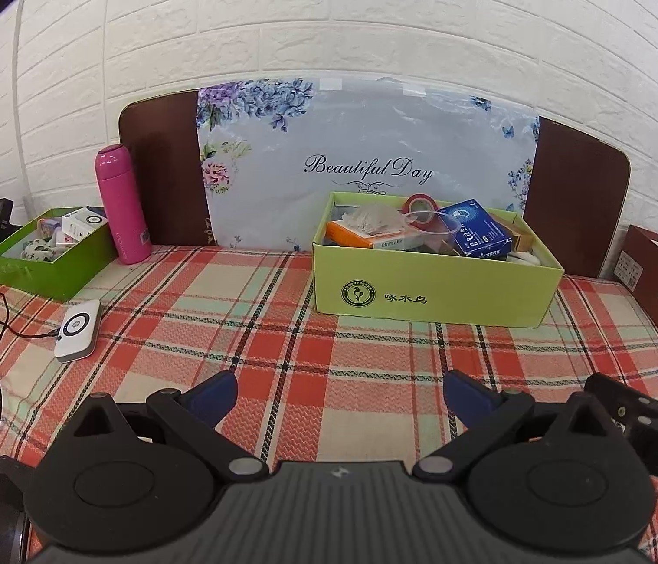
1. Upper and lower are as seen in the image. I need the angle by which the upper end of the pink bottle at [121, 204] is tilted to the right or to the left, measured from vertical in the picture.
left by 14 degrees
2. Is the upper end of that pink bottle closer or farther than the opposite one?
closer
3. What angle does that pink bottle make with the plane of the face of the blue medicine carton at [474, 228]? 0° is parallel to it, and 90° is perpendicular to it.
68 degrees
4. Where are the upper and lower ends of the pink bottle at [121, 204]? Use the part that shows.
[109, 145] and [139, 262]
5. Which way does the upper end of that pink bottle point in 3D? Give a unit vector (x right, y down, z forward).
(0.00, -0.82, -0.58)
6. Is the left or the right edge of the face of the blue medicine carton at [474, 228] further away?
left
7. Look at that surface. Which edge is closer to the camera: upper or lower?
lower
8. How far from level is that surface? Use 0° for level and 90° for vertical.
23 degrees
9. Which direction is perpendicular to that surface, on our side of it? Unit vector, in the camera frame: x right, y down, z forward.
(-0.38, -0.74, -0.56)
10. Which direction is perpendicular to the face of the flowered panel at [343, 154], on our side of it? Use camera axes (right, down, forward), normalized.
(-0.11, 0.54, -0.83)
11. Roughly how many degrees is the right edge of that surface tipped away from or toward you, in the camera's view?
toward by 4 degrees
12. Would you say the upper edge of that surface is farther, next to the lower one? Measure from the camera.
no
